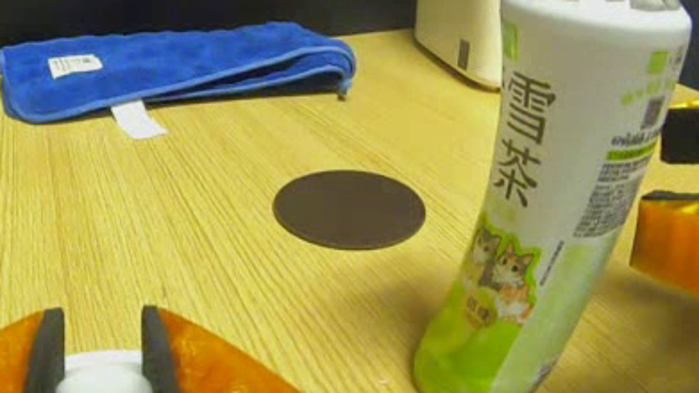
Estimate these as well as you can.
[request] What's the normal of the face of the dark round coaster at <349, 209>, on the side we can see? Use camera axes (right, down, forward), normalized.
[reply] [0.12, -0.84, -0.53]
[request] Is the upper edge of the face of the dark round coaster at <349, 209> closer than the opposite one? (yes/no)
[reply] no
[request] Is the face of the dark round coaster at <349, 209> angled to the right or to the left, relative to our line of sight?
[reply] to the right
